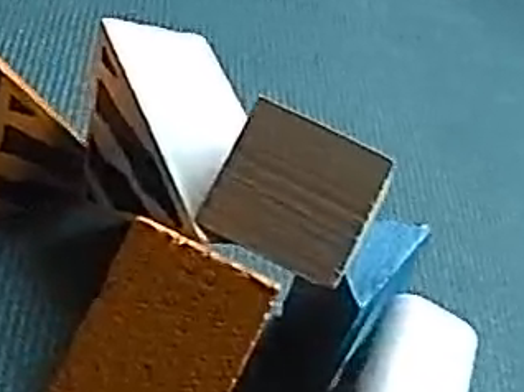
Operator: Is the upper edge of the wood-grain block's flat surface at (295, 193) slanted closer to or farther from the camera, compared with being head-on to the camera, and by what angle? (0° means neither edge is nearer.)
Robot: 14 degrees farther
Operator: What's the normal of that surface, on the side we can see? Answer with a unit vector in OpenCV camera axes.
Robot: (-0.03, -0.24, -0.97)
